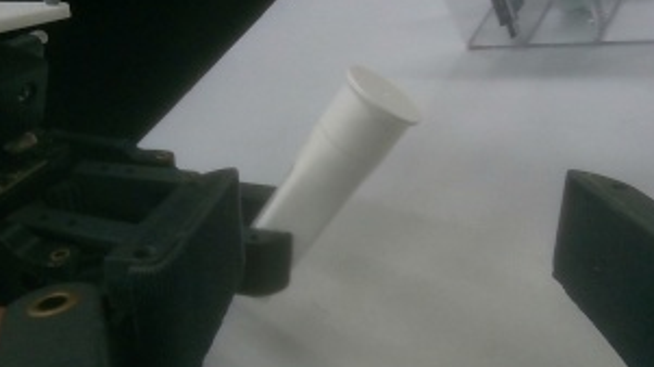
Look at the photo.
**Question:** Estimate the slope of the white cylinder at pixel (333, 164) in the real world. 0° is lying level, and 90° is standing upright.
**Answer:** 25°

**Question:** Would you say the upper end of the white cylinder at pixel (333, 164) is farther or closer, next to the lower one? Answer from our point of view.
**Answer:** closer

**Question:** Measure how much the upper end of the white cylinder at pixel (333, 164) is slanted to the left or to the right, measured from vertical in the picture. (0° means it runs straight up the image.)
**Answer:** 36° right

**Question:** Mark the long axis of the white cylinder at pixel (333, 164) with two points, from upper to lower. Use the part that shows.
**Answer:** (391, 83) and (274, 247)

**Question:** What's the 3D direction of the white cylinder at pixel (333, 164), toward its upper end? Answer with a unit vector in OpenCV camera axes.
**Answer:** (0.53, -0.74, -0.41)

